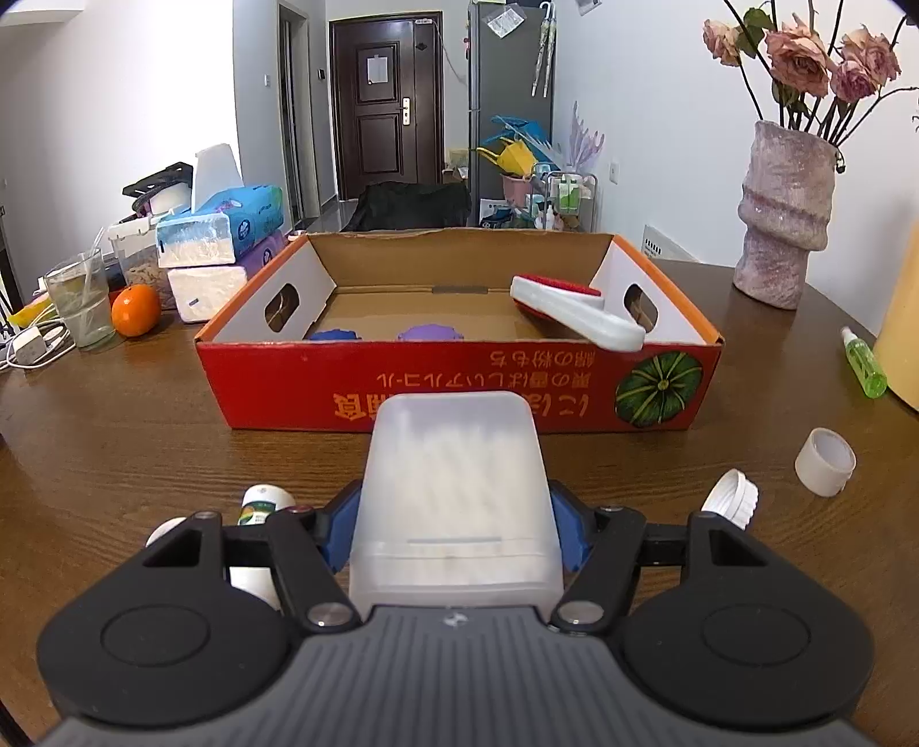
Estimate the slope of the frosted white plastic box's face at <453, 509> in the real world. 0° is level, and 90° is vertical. 3 deg
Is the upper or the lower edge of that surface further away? The upper edge
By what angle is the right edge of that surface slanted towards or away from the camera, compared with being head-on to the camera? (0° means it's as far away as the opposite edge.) Away from the camera by 1 deg
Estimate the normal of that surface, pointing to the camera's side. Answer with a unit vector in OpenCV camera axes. [0.03, -0.79, -0.61]
